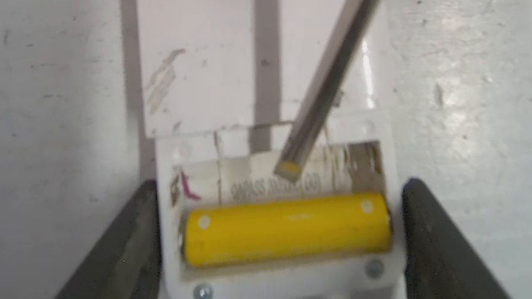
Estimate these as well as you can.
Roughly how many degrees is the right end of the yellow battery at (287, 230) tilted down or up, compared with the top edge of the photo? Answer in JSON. {"direction": "up", "degrees": 6}
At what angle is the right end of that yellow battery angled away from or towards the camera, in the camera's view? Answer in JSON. {"direction": "away", "degrees": 2}
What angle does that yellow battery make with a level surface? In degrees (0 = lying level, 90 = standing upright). 1 degree
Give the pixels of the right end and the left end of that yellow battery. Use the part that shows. (390, 218) and (184, 241)
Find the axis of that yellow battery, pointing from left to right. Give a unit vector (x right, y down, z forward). (1.00, -0.09, 0.01)
